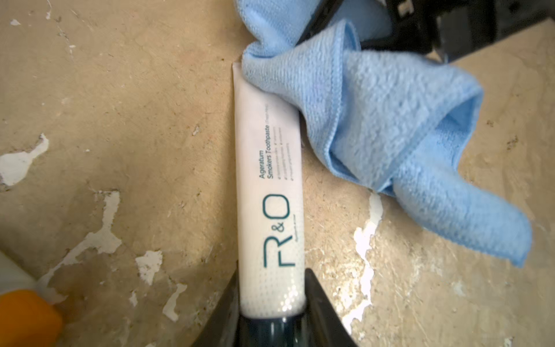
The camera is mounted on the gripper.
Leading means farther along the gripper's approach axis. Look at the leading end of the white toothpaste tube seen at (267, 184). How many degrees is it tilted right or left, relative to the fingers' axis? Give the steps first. Ends: upper (258, 61); lower (277, 318)
Axis, lower to upper (right, down, forward): (-0.10, -0.86, 0.50)
Fingers: (-0.01, -0.46, 0.89)
Result: 6 deg left
